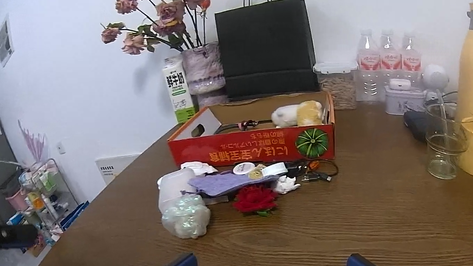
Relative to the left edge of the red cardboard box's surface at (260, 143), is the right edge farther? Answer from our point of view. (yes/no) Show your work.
Normal (right, down, forward): [-0.27, 0.45, -0.85]
Result: no
